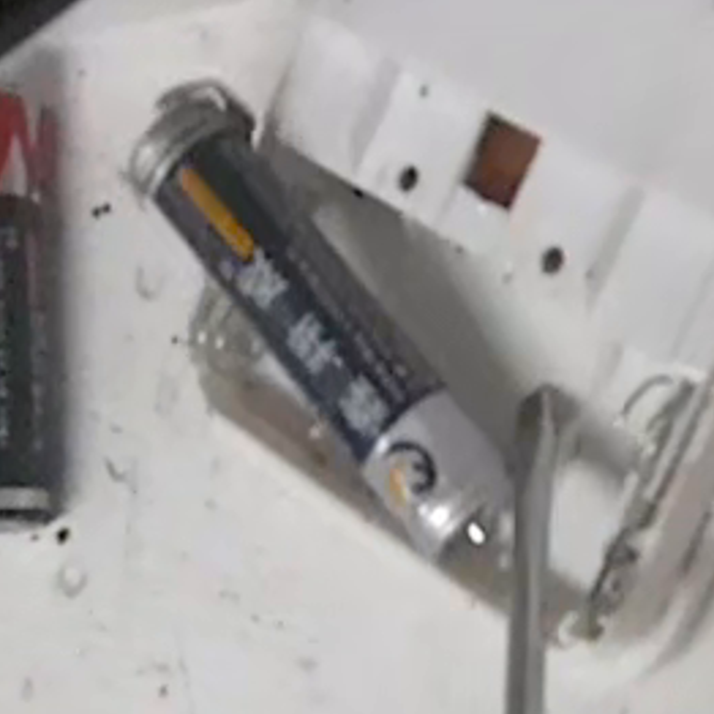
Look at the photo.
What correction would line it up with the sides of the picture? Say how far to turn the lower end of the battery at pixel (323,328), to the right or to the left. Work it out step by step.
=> Ends: lower (487,542); upper (154,108)
Result: Turn it 37° left.
